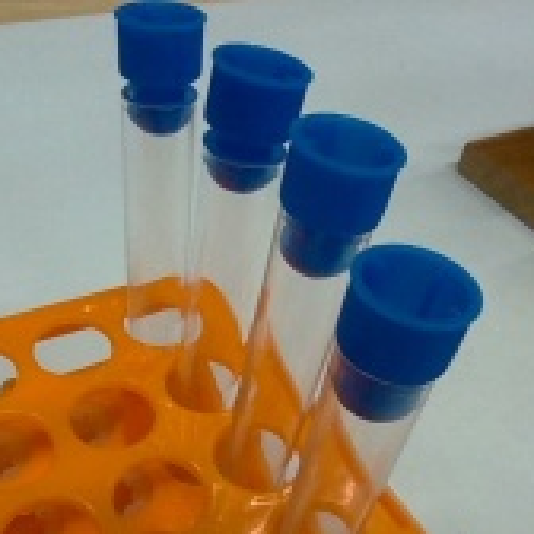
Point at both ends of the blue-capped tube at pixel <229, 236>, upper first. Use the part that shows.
<264, 47> and <197, 409>
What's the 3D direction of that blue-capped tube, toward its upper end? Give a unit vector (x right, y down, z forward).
(0.19, -0.77, -0.60)
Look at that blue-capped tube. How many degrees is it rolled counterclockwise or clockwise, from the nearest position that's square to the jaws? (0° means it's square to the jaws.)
Clockwise by 10 deg.
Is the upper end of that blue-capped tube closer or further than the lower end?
Closer.
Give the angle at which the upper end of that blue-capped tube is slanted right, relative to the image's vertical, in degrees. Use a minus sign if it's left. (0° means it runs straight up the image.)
10
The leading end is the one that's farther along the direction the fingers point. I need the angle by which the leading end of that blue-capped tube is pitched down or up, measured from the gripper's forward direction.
Down by 60 deg.
